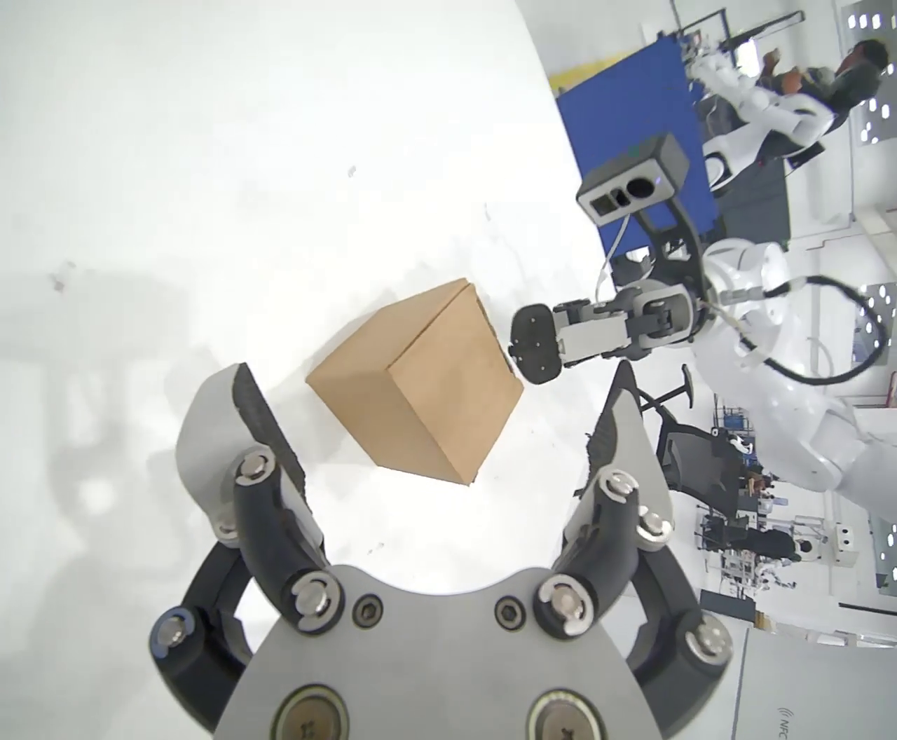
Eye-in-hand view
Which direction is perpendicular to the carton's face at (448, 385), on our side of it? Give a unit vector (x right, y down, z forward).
[0.74, -0.06, -0.67]
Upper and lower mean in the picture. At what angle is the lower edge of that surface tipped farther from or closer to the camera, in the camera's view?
Closer to the camera by 3°
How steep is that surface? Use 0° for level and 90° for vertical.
0°
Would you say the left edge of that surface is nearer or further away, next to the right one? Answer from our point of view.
Nearer
